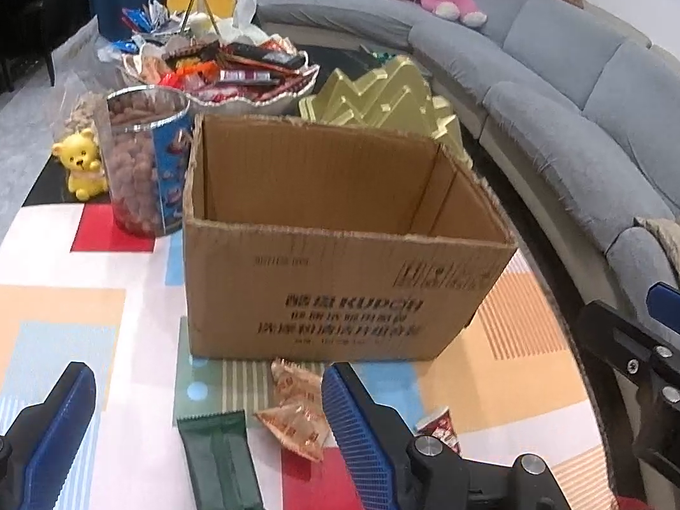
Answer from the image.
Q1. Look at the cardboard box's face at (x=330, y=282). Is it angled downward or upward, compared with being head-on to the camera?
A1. Downward

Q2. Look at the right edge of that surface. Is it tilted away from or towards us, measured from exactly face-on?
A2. Away from us

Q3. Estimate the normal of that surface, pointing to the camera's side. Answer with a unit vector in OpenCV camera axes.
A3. (0.16, 0.72, -0.68)

